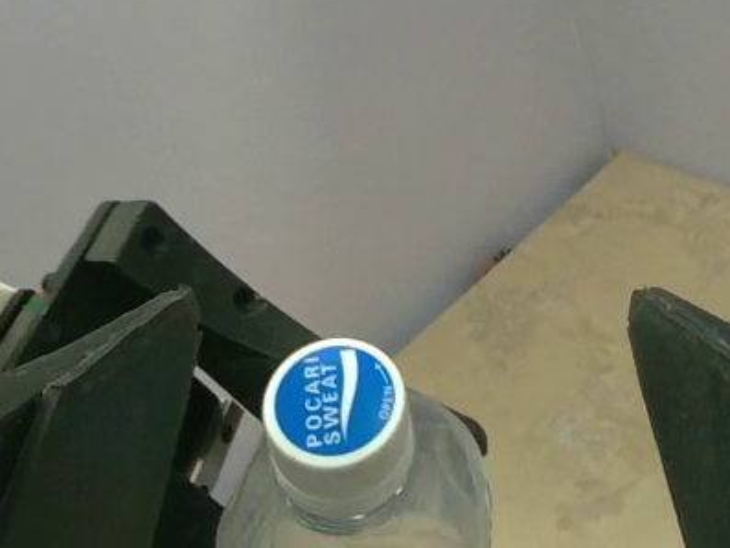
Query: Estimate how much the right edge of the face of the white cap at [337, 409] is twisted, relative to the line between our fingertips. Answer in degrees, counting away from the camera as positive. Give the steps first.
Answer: Normal (right, down, forward): (-0.10, -0.48, -0.87)
Line between the fingertips: (1.00, 0.00, -0.06)
Result: -3
